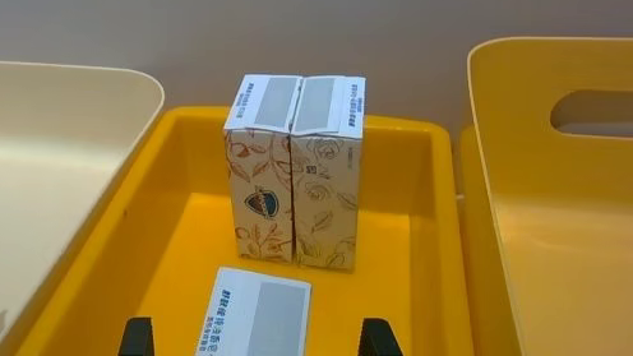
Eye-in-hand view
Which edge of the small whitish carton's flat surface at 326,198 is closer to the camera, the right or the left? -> the right edge
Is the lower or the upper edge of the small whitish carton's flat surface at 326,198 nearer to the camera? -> the upper edge
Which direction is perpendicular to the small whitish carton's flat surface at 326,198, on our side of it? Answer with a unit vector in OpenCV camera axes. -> [-0.13, 0.63, -0.77]
